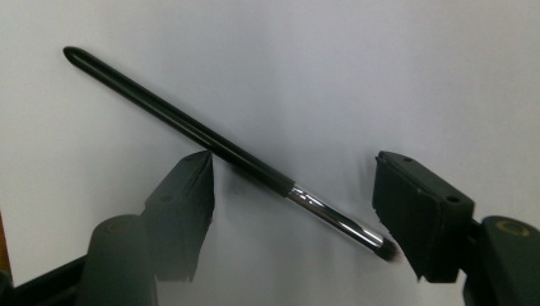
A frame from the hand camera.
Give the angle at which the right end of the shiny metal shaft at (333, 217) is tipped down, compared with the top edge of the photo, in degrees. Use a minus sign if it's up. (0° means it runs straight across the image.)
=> 32
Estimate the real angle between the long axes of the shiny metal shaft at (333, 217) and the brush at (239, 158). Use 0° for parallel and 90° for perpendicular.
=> 3 degrees.
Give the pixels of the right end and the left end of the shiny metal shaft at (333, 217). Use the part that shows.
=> (381, 246) and (290, 190)
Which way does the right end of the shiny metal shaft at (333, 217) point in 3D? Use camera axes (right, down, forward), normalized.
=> (0.85, 0.52, -0.02)
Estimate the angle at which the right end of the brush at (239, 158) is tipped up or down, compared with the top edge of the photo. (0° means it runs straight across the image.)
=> Down by 32 degrees.
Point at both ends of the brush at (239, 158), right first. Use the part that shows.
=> (396, 256) and (64, 48)
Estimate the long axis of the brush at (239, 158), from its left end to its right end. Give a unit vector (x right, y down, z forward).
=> (0.85, 0.53, 0.03)
